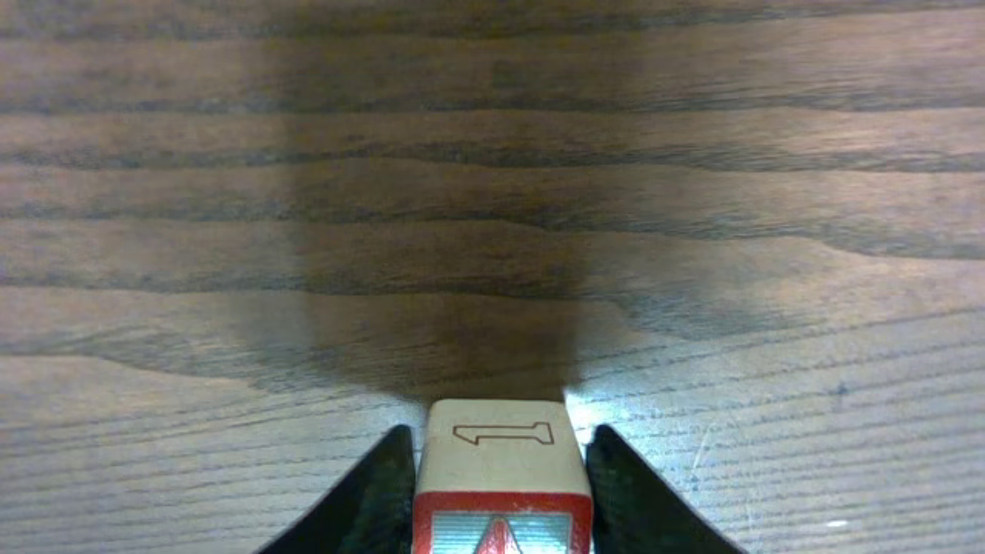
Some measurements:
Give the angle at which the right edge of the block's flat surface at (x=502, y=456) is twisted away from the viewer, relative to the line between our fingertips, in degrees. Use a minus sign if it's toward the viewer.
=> 1
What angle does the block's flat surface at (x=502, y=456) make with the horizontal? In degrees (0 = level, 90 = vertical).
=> 84°
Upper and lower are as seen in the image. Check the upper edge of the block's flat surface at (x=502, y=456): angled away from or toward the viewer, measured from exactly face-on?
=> away
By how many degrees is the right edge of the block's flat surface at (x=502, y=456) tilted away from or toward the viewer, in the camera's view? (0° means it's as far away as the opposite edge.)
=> away by 3°
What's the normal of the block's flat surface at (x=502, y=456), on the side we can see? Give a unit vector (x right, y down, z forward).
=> (0.03, -0.93, -0.36)
